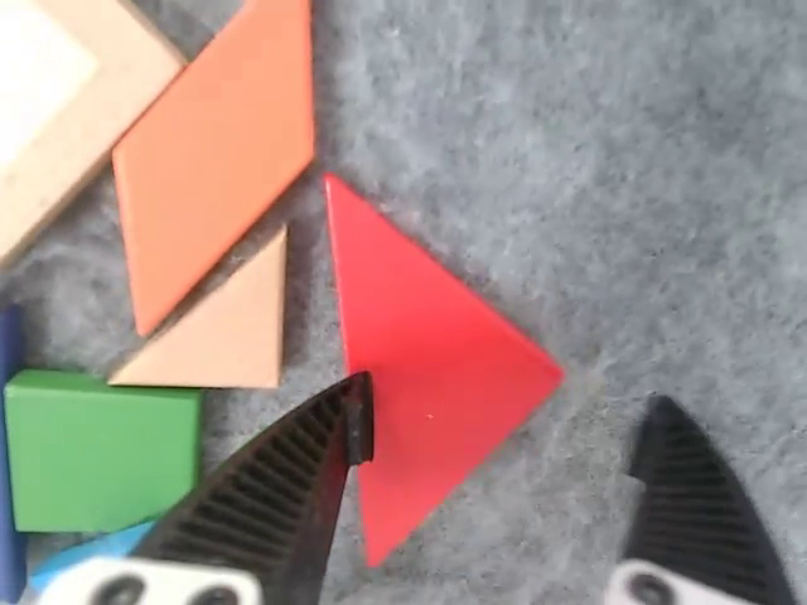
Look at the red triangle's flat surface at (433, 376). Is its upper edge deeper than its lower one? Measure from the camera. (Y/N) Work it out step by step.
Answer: Normal (right, down, forward): [0.10, 0.31, -0.95]
Result: N
